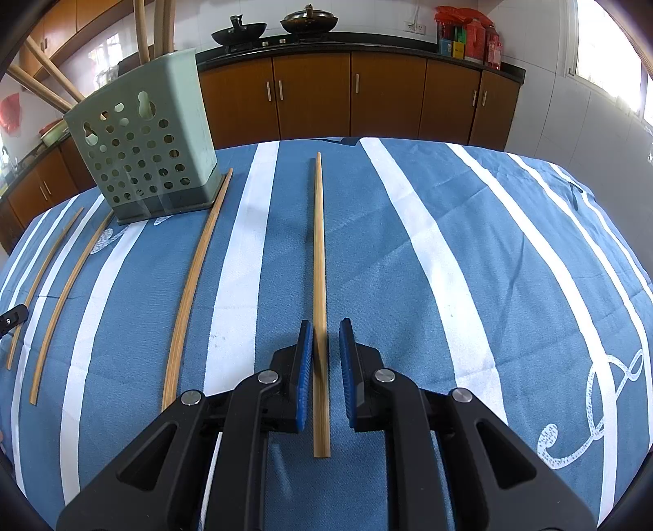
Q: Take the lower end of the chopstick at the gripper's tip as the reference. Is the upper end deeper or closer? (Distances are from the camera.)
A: Deeper
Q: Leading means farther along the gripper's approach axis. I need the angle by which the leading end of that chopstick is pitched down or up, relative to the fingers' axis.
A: Up by 35°
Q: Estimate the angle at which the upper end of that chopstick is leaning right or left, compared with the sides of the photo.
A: Left by 1°
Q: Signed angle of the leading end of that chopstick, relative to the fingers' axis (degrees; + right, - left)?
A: -2
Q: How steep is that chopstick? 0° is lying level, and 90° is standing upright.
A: 1°
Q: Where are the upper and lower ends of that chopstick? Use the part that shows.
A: (318,152) and (323,457)
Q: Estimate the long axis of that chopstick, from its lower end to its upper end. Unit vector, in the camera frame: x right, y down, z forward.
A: (-0.03, -0.77, 0.64)
